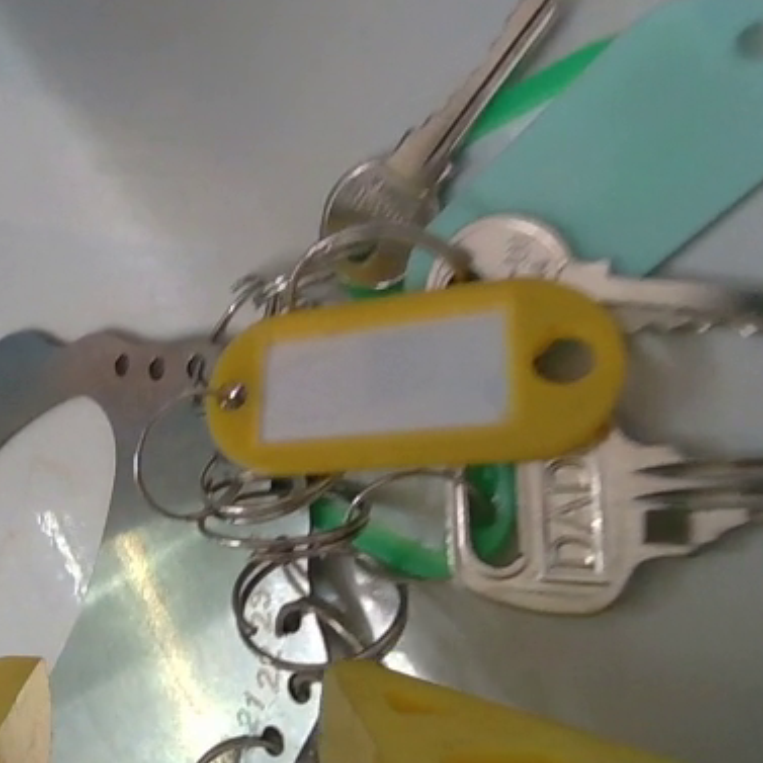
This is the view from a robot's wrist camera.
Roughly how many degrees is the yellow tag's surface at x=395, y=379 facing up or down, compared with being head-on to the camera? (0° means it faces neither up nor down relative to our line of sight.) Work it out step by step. Normal (right, down, forward): (-0.28, -0.33, -0.90)
Result: up by 20 degrees
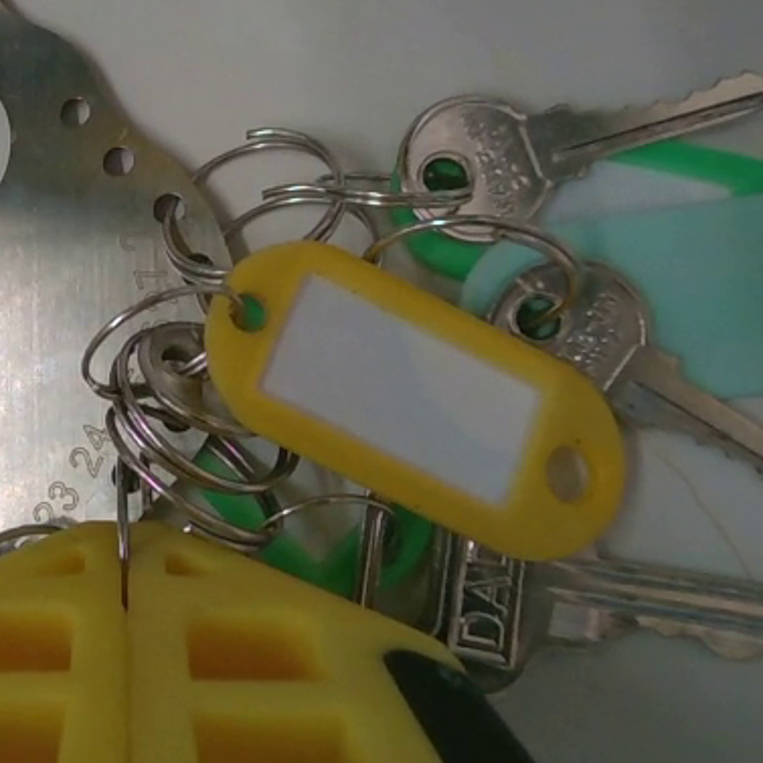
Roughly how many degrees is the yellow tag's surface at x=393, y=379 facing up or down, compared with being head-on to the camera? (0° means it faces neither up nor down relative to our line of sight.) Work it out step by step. Normal (right, down, forward): (0.28, -0.08, -0.96)
Result: up by 5 degrees
